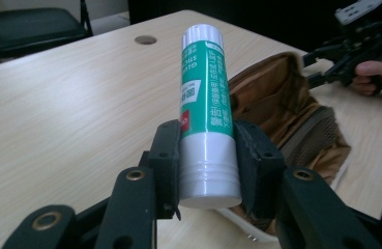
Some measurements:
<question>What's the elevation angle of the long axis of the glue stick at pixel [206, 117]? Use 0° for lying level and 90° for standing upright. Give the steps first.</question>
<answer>Ends: upper [201, 24]; lower [211, 209]
Axis, lower to upper (right, down, forward): (-0.01, -0.85, 0.52)
Up: (0.10, -0.72, -0.69)
Result: 14 degrees</answer>
